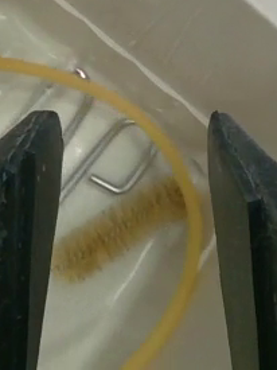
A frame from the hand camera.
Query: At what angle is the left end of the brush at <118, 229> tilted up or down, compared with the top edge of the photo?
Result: 33° down
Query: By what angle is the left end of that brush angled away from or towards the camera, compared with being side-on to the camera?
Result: 11° towards
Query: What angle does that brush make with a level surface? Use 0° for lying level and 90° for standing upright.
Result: 2°
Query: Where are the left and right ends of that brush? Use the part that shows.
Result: <53, 272> and <180, 188>
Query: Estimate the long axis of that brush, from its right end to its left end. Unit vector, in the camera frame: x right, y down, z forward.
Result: x=-0.82, y=0.51, z=-0.26
